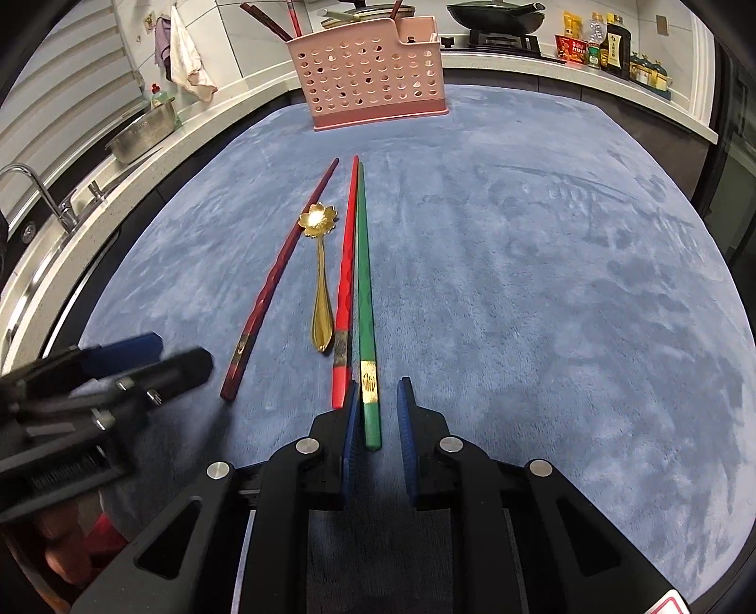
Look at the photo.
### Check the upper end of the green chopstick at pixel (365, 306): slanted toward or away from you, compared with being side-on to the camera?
Away.

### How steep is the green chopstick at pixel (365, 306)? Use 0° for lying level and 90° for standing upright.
0°.

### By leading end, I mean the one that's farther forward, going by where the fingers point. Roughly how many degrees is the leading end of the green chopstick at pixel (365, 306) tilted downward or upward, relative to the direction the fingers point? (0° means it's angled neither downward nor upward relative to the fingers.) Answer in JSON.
{"direction": "up", "degrees": 40}

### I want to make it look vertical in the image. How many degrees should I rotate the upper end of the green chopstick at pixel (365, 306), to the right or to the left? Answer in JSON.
{"turn": "right", "degrees": 3}

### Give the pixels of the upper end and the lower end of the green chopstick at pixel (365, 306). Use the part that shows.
(360, 161) and (373, 450)

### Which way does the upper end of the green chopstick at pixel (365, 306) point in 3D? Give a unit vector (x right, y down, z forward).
[-0.06, -0.80, 0.60]

